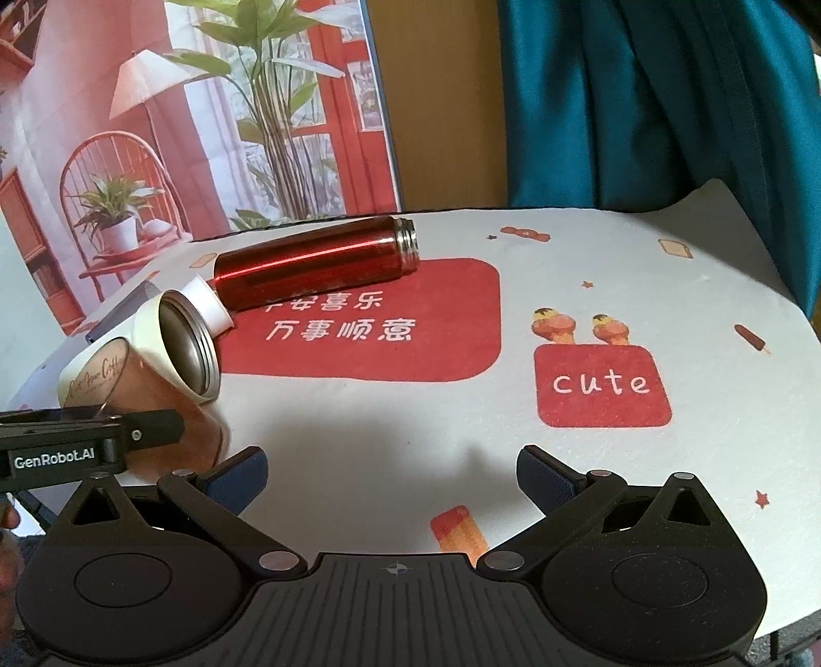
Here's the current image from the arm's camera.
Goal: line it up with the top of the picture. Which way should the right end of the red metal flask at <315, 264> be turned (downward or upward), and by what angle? turn it down by 13°
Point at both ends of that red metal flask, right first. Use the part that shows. <417, 243> and <215, 289>
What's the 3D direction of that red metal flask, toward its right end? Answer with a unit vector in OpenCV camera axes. x=0.98, y=-0.18, z=0.00
